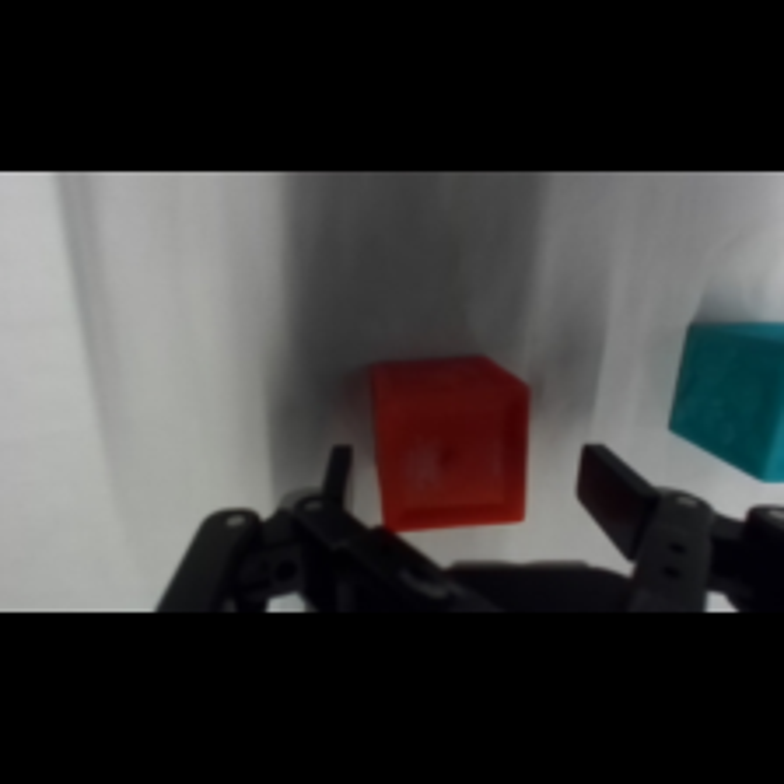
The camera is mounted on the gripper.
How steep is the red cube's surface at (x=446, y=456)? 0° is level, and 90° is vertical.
3 deg

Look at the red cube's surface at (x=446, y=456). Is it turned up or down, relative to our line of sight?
Down

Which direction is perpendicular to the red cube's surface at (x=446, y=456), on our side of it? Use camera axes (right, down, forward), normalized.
x=0.04, y=0.30, z=-0.95

